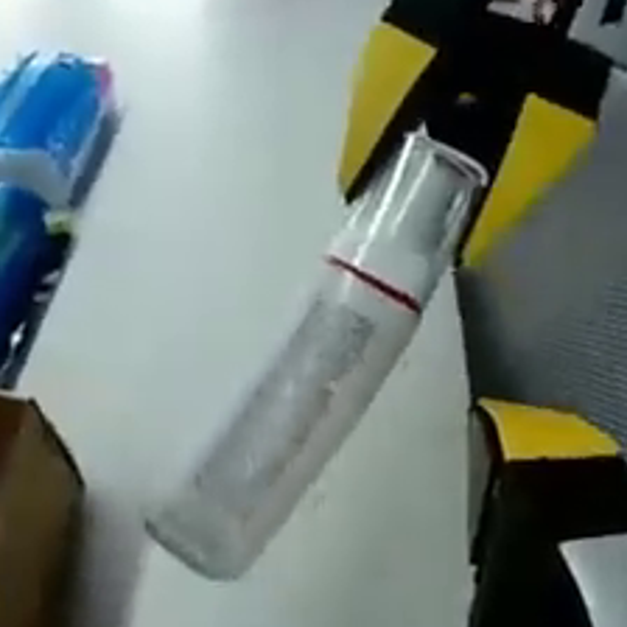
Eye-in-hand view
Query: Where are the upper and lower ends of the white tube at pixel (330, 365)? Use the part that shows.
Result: (450, 149) and (189, 566)
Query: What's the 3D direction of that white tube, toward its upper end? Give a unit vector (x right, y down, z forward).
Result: (0.52, -0.84, 0.15)
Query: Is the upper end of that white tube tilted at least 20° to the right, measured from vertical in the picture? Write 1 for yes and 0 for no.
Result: 1
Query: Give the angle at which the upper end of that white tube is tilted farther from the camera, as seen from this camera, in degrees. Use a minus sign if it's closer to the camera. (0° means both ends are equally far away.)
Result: 6
